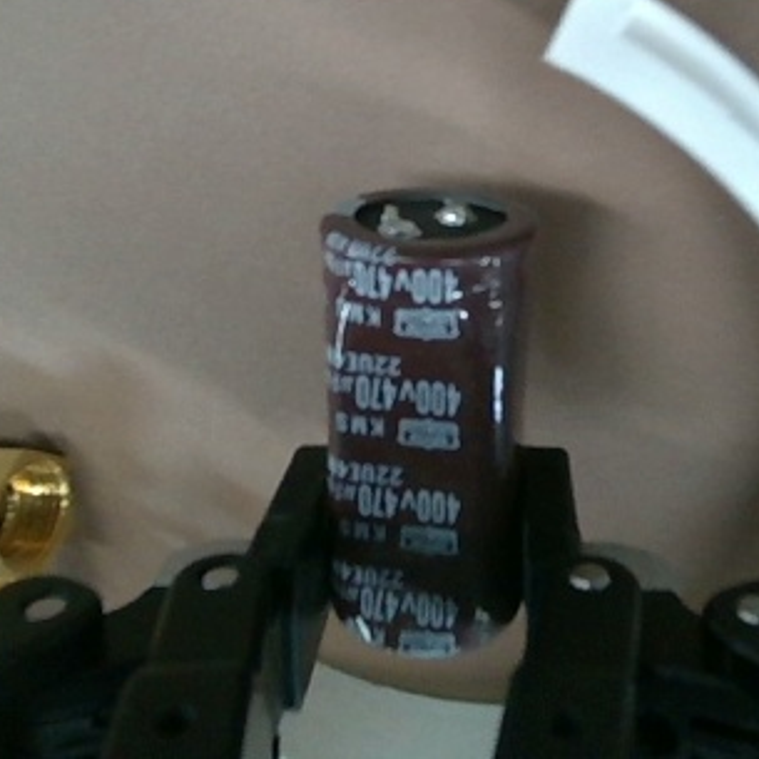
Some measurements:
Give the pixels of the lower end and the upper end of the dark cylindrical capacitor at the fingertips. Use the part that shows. (418, 656) and (423, 192)
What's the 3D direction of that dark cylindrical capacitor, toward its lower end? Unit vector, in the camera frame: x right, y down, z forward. x=0.01, y=0.92, z=0.38
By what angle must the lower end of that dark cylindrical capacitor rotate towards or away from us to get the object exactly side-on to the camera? Turn it towards us by 26°
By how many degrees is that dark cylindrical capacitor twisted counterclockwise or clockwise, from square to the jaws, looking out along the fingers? Clockwise by 3°
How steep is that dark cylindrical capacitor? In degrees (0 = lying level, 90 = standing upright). 11°
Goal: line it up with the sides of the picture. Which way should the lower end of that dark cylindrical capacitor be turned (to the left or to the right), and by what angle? Turn it to the right by 1°
